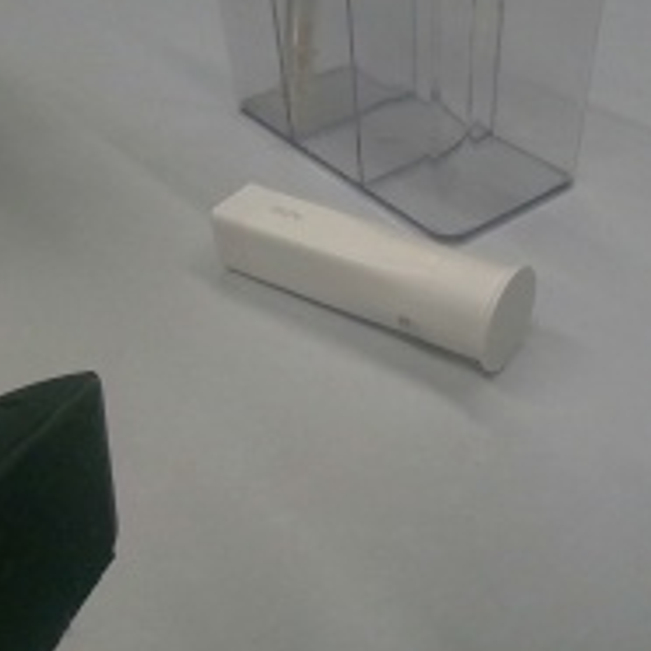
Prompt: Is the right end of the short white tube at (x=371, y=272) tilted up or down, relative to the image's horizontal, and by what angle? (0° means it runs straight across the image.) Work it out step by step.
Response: Ends: right (x=527, y=328); left (x=213, y=214)
Result: Down by 20 degrees.

